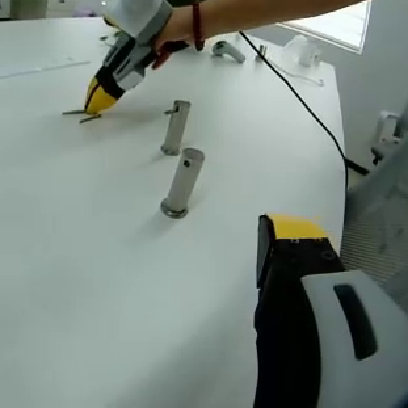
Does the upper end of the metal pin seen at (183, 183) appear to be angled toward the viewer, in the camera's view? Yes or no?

Yes

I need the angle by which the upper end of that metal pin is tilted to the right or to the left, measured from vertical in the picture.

21° to the right

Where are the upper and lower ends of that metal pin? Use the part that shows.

(196, 148) and (170, 217)

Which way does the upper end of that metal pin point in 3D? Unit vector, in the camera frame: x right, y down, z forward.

x=0.31, y=-0.69, z=-0.65

